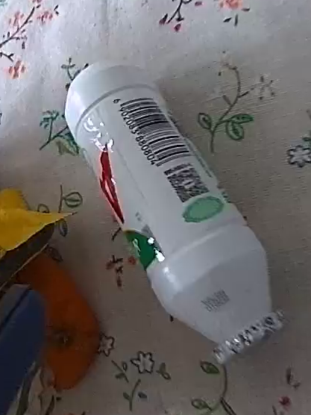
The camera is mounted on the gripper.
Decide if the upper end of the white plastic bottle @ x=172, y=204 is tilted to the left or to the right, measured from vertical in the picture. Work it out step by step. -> Ends: upper x=91, y=64; lower x=259, y=341
Result: Left
